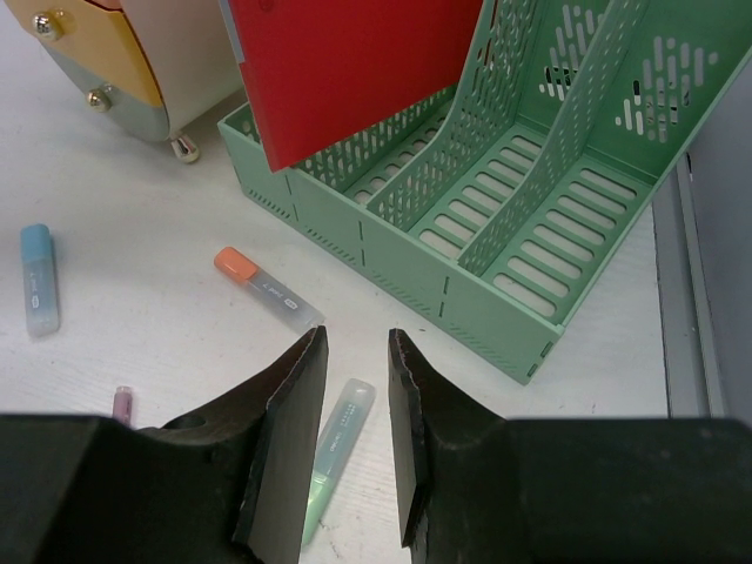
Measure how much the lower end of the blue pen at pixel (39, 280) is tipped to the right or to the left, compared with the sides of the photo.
5 deg to the right
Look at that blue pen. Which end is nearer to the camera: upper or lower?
the lower end
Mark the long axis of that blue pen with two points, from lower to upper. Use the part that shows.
(45, 336) and (34, 223)
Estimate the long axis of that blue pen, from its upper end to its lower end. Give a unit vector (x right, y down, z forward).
[0.39, 0.81, -0.44]
